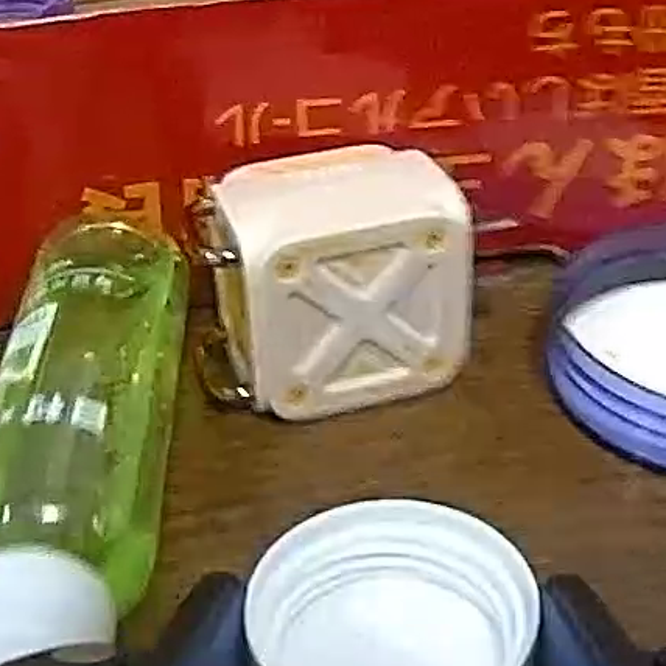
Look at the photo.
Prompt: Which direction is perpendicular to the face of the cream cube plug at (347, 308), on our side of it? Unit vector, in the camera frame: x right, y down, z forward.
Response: [0.29, 0.49, -0.82]

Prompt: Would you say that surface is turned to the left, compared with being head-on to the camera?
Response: no

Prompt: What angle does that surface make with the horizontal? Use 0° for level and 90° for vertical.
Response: 86°

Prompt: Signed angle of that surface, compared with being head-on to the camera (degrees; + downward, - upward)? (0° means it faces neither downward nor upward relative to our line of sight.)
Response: 30

